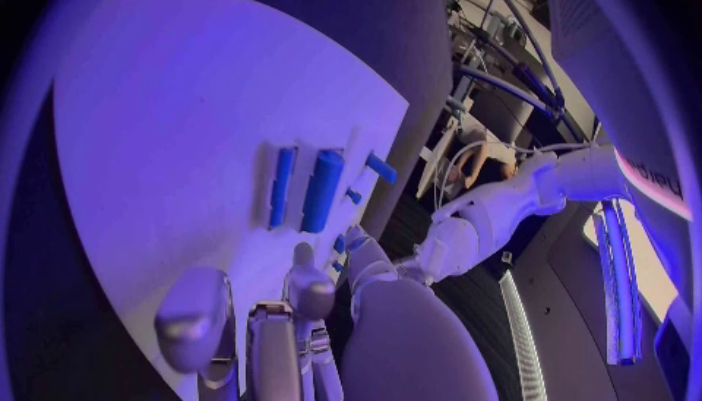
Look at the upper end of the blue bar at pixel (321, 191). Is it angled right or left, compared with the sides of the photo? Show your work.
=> Ends: upper (332, 150); lower (310, 233)
Result: Right
